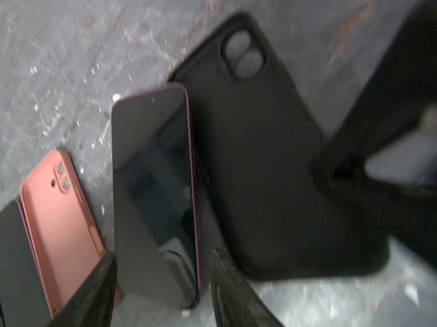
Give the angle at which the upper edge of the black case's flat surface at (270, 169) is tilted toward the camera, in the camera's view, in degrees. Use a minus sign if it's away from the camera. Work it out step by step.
Normal (right, down, forward): x=-0.13, y=-0.11, z=-0.98
Result: -5

